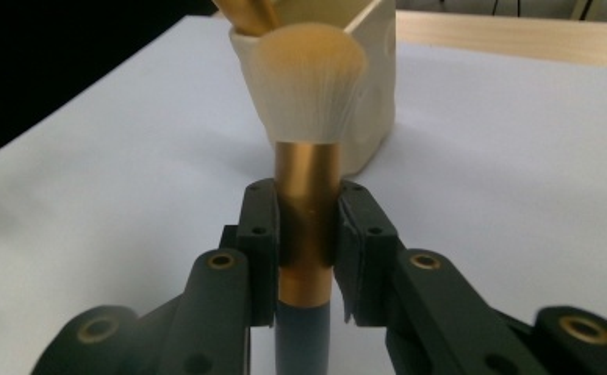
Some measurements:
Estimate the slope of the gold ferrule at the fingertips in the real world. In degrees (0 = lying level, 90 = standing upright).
52 degrees.
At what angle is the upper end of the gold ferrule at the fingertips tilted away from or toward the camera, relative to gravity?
34 degrees away.
